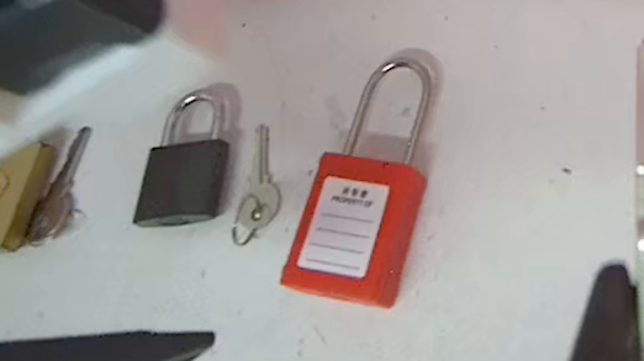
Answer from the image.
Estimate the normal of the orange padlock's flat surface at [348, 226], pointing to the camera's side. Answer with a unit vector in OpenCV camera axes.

[-0.41, -0.26, -0.87]

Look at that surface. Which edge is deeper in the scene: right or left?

The left edge.

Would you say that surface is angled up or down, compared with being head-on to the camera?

Up.

